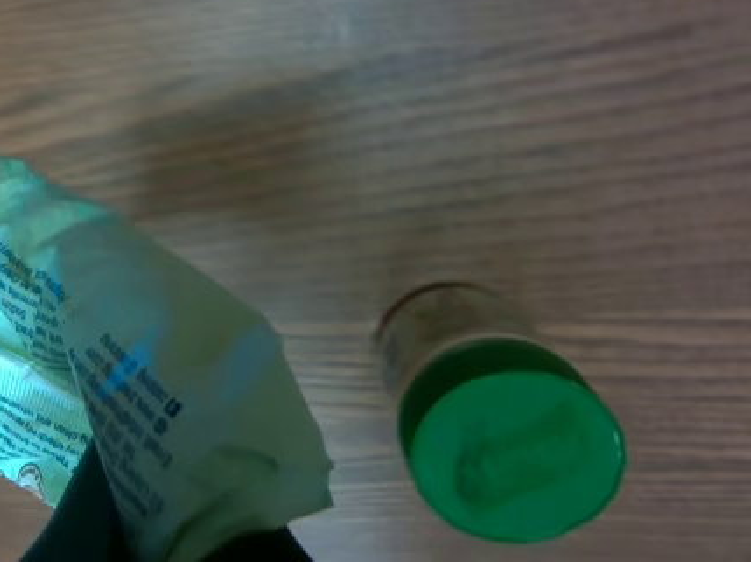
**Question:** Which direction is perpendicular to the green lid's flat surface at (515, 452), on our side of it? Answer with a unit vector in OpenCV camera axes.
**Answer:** x=0.12, y=0.25, z=-0.96

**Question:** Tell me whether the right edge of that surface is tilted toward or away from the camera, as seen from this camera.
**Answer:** Away.

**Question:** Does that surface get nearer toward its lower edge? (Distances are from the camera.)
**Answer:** No.

